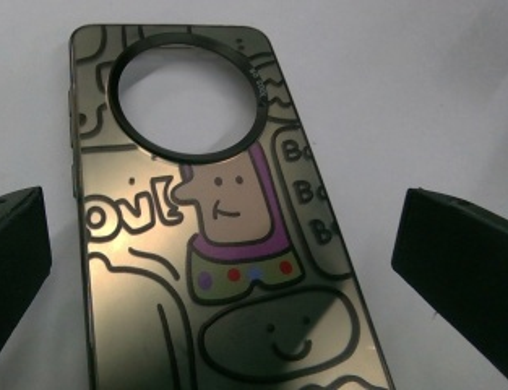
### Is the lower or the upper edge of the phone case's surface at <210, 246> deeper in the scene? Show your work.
Normal (right, down, forward): x=0.33, y=-0.41, z=-0.85
Result: upper

